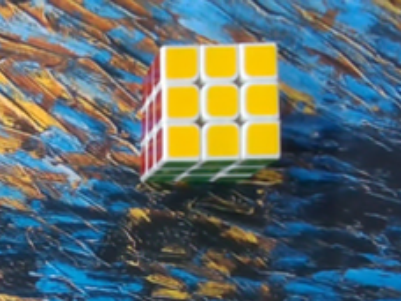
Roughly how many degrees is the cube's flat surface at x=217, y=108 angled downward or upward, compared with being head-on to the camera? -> 16° up
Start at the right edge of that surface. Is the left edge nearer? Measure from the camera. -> yes
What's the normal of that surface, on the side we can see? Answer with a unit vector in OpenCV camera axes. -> x=0.24, y=-0.22, z=-0.95
